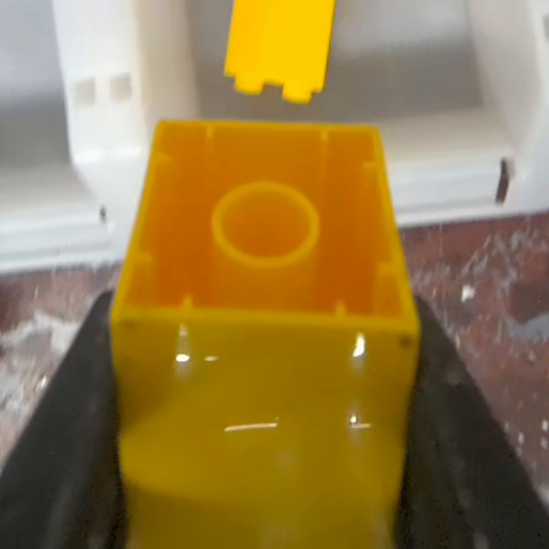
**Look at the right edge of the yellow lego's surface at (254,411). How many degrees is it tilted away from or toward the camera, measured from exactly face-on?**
3 degrees toward

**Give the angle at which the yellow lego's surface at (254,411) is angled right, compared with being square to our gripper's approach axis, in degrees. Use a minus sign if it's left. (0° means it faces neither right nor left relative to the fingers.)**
-3

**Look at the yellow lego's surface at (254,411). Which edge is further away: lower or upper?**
Lower

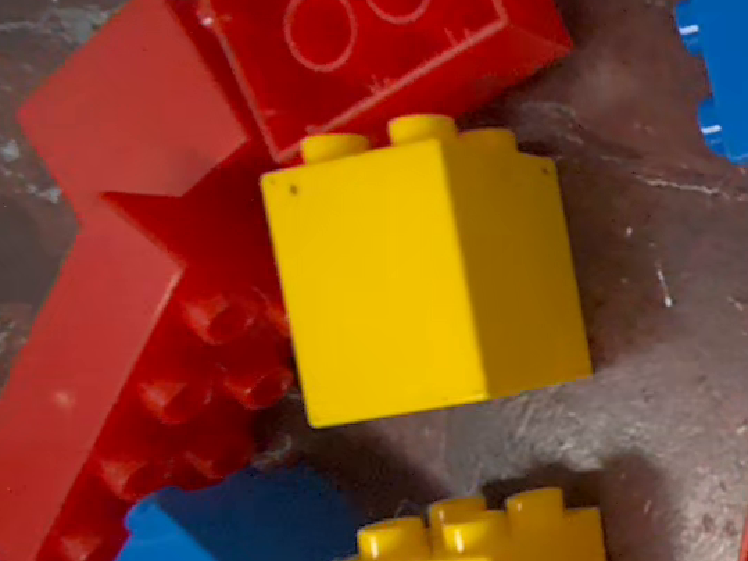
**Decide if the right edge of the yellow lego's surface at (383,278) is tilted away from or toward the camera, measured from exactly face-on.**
Toward

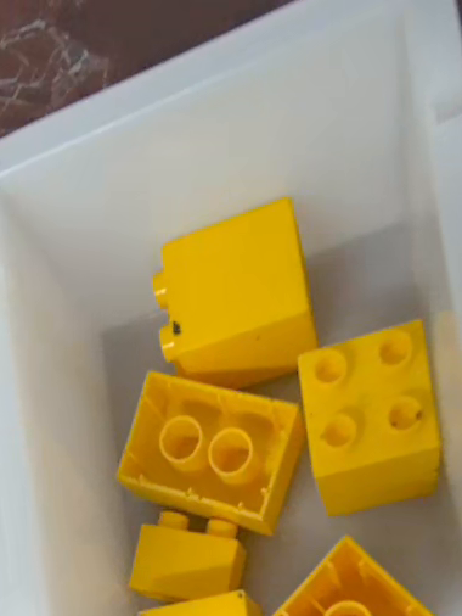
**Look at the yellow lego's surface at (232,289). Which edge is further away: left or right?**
Left

